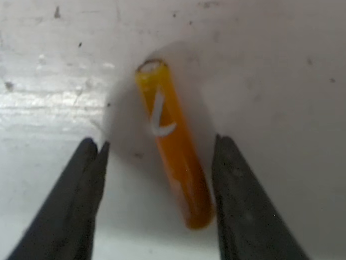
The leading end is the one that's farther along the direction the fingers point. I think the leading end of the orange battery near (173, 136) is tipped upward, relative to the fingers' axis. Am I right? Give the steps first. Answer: Ends: upper (147, 60); lower (203, 227)
Axis, lower to upper (right, down, forward): [-0.33, -0.85, -0.41]
Fingers: [-0.04, -0.78, 0.62]
Result: yep
